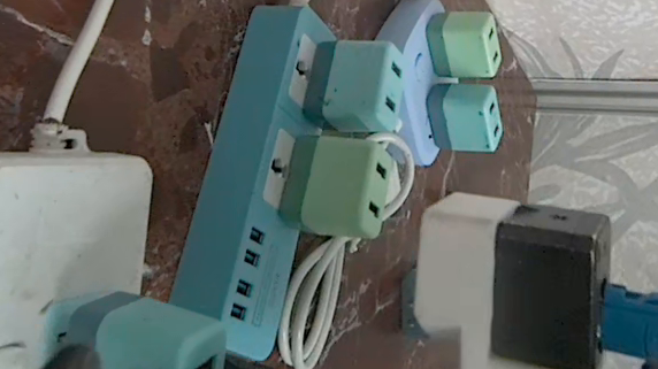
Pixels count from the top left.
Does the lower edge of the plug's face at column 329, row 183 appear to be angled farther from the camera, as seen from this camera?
no
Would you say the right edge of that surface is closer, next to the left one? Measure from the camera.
yes
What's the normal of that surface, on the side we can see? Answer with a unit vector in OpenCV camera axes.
[-0.41, -0.29, -0.87]
